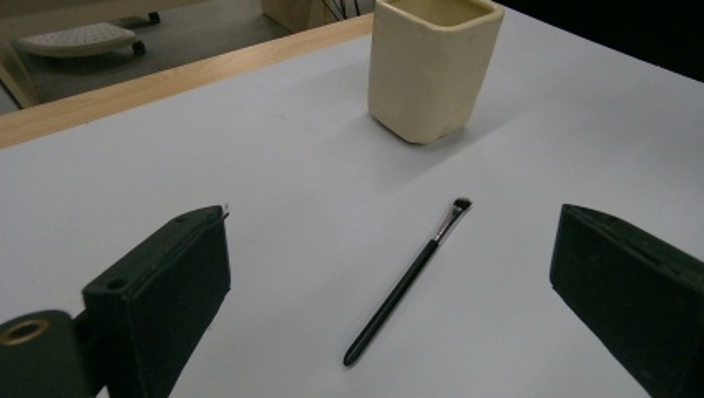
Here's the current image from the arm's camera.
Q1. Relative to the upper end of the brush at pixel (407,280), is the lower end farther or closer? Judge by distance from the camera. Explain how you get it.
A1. Ends: lower (344,366); upper (466,198)
Axis, upper to lower (right, down, forward): (-0.59, 0.57, -0.56)
Result: closer

